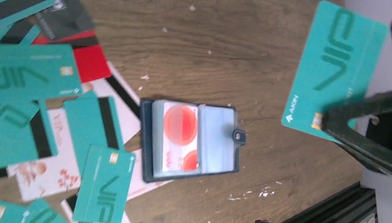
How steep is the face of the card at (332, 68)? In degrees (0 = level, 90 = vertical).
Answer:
31°
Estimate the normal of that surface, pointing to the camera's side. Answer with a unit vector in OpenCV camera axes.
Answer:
x=0.07, y=-0.02, z=-1.00
